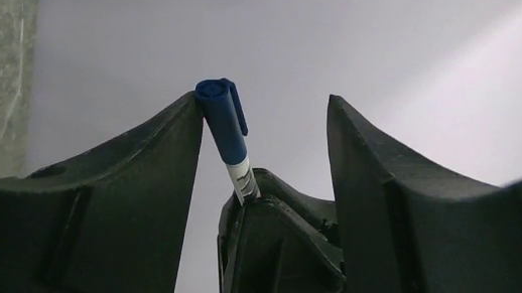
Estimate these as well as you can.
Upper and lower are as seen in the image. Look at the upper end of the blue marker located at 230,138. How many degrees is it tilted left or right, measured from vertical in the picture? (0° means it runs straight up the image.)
16° left
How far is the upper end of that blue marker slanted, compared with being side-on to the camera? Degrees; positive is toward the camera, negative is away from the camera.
50
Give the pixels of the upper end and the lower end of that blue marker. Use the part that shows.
214,77 and 248,202
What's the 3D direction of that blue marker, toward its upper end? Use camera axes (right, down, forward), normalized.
x=-0.14, y=-0.62, z=-0.77
